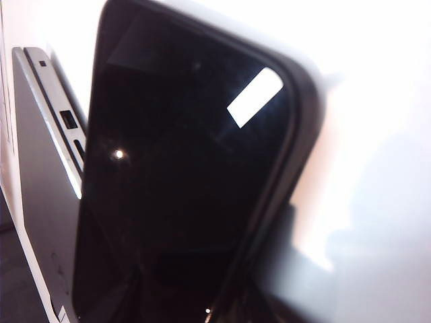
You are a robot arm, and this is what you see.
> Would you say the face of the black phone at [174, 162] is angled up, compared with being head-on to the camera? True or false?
False.
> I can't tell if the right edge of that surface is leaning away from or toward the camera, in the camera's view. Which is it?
Toward.
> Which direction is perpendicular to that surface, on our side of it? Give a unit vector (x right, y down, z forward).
[-0.69, 0.17, -0.70]
